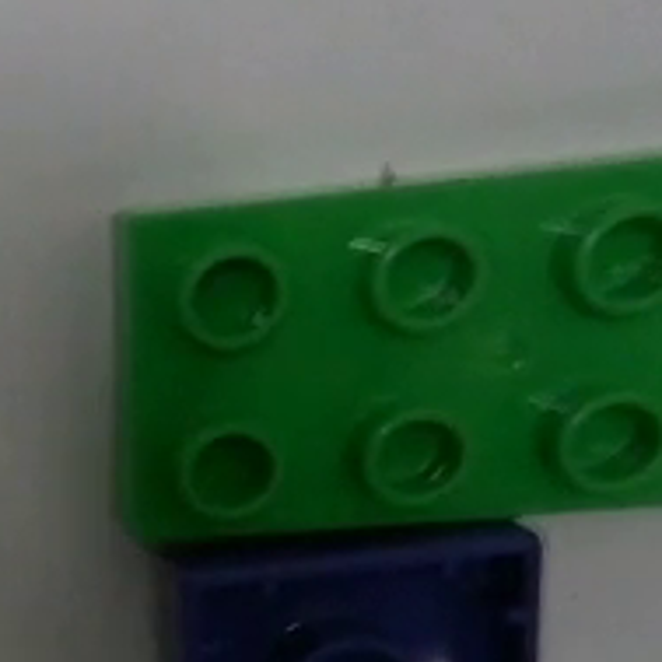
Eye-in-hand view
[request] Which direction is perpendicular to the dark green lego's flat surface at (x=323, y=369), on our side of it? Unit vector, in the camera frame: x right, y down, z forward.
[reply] (0.32, 0.08, -0.94)
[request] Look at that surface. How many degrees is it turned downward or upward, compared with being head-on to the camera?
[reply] 6 deg down
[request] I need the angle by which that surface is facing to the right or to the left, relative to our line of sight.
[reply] 19 deg right
